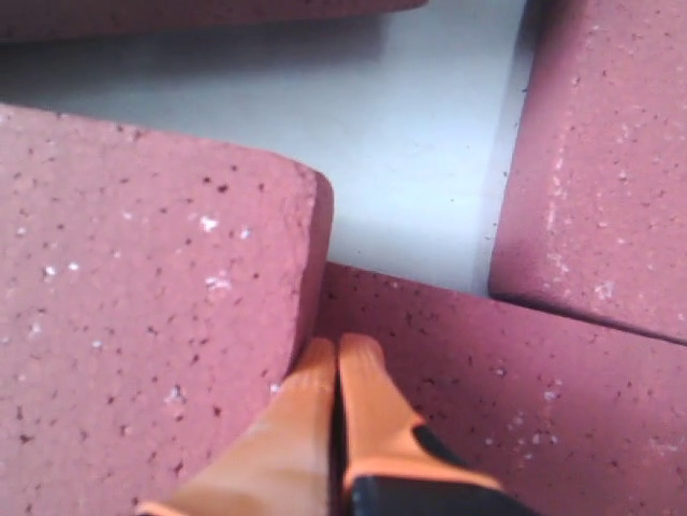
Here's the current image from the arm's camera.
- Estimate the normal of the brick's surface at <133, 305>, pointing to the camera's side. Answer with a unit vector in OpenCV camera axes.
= [-0.01, -0.02, -1.00]
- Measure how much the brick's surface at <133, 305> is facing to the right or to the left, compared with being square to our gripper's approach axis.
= 2 deg left
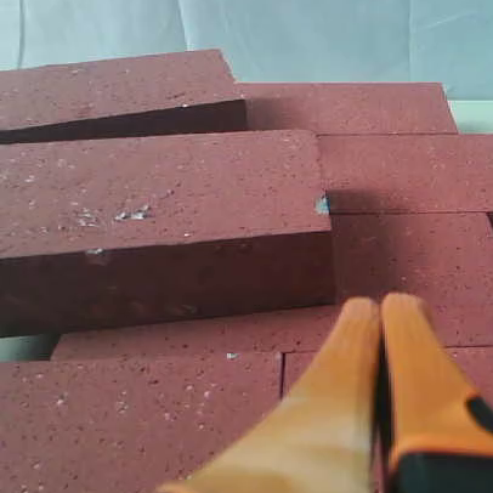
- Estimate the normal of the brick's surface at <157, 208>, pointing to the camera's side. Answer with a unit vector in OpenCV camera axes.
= [-0.11, -0.79, -0.60]
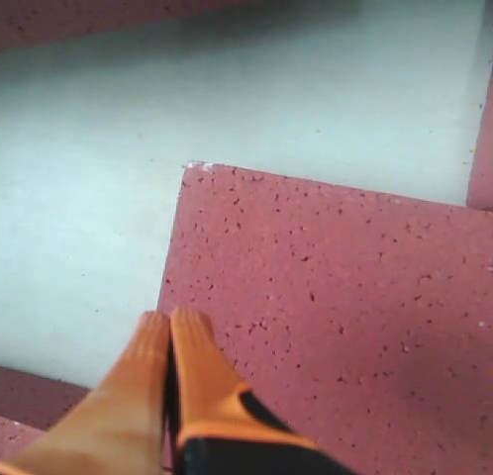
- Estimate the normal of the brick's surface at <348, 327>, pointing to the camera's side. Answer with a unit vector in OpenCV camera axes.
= [-0.07, 0.04, -1.00]
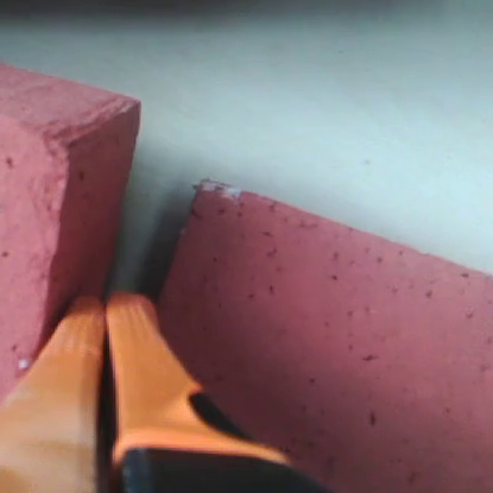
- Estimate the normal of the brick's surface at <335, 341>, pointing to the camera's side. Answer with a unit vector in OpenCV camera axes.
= [0.08, 0.01, -1.00]
